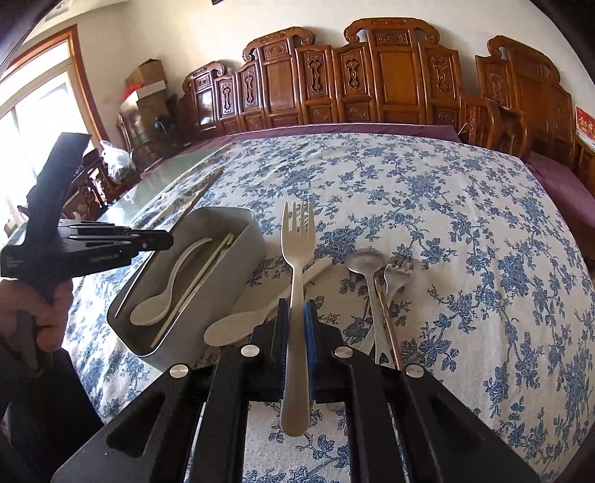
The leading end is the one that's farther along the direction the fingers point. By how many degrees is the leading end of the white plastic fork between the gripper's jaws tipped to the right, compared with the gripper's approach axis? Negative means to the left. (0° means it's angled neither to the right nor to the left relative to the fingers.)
2
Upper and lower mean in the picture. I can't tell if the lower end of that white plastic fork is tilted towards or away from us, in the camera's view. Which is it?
Towards.
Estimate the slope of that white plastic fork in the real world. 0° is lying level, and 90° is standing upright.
6 degrees.
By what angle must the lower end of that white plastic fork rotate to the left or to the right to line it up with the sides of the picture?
Turn it right by 2 degrees.
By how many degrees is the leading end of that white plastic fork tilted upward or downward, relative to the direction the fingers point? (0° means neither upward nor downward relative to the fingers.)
Up by 23 degrees.
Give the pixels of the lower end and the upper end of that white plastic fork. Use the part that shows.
column 293, row 436 and column 300, row 202
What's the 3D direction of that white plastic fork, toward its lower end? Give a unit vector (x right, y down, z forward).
[-0.02, 0.59, -0.81]
